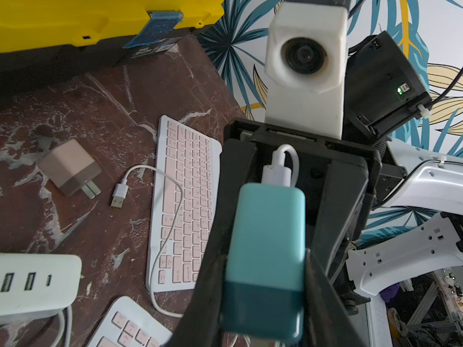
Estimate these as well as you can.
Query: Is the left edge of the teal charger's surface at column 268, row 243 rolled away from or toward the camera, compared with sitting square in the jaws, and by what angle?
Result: Away from the camera by 4 degrees
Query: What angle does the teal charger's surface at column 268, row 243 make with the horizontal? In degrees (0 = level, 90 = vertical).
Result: 58 degrees
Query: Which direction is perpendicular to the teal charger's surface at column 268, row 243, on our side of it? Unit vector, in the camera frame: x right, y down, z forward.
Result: x=-0.18, y=-0.36, z=-0.91
